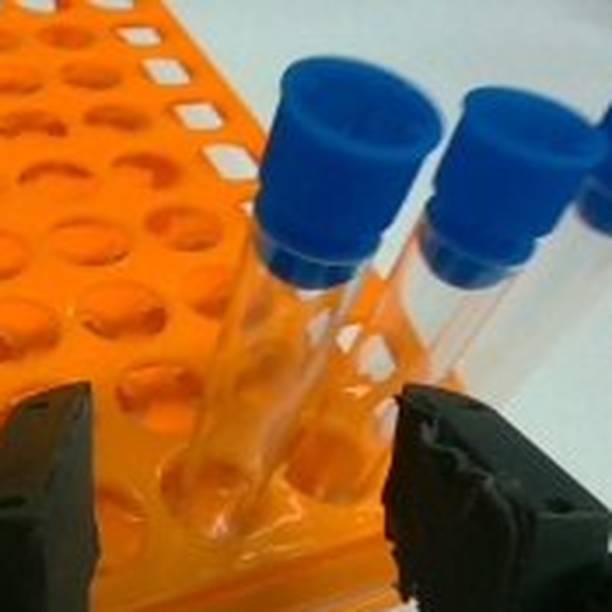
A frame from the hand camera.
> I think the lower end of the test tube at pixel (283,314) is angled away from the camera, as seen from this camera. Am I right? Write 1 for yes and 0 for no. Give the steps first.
Ends: lower (200,535); upper (376,68)
Axis, upper to lower (right, down, forward): [-0.27, 0.68, 0.68]
Result: 1
